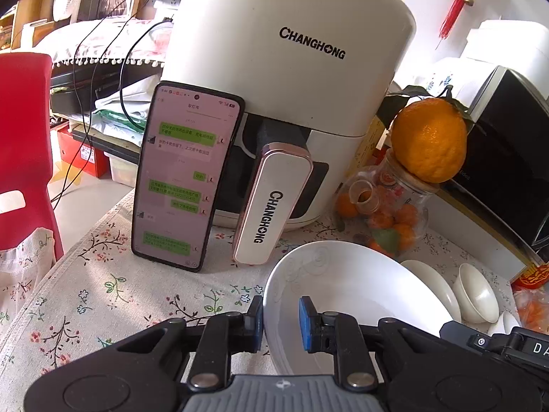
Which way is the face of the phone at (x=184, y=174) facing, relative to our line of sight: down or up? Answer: Down
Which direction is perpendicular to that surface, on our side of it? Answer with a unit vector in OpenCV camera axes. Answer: (0.03, 0.37, -0.93)
